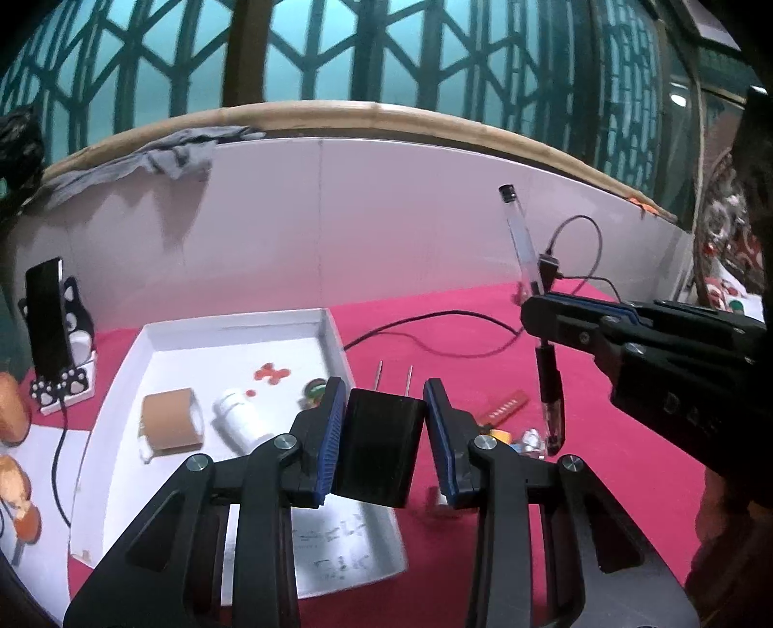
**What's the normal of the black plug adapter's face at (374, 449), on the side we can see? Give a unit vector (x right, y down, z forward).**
x=-0.06, y=-0.45, z=-0.89

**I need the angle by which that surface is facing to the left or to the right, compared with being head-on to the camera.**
Left by 6 deg

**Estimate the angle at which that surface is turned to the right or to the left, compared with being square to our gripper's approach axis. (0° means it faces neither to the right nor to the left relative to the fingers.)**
Left by 7 deg

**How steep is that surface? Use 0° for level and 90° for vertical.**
33 deg

